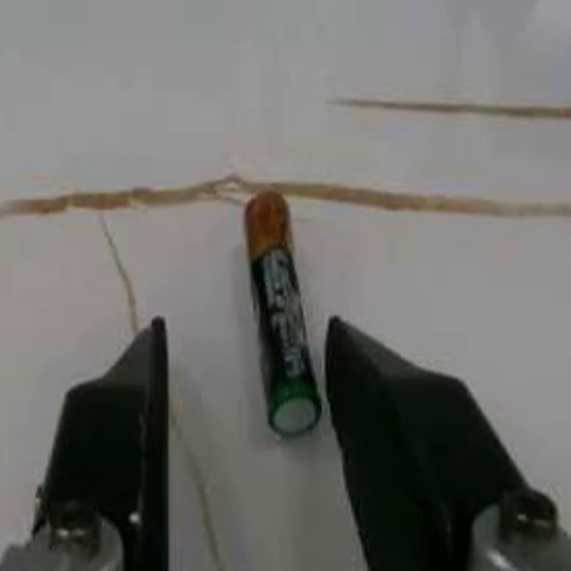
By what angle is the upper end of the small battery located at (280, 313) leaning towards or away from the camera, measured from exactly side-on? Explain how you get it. Ends: upper (262, 192); lower (297, 434)
Axis, lower to upper (right, down, forward): [-0.15, -0.72, 0.68]
Result: 42° away.
